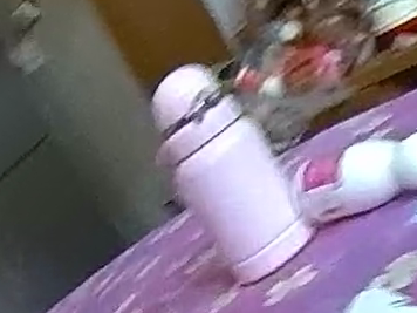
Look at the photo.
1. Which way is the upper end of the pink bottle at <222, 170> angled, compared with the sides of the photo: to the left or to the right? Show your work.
Ends: upper <170, 73>; lower <279, 266>
Result: Left
